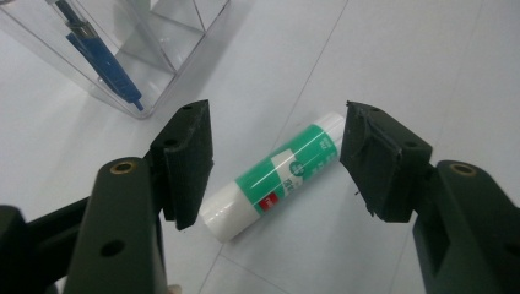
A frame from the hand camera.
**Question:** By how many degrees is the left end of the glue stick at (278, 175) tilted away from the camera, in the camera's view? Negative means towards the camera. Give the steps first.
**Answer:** Ends: left (209, 228); right (347, 122)
Axis, right to left (right, down, forward): (-0.80, 0.59, -0.12)
Result: -7

